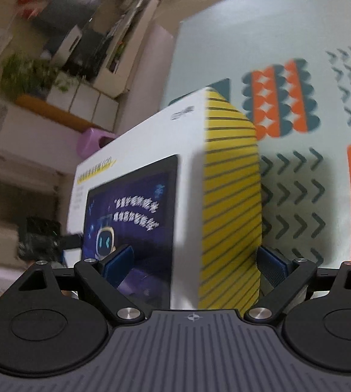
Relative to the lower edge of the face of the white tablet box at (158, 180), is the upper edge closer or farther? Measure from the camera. Farther
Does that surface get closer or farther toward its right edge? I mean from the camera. Closer
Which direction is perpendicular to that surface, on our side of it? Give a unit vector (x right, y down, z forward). x=-0.72, y=-0.22, z=-0.65
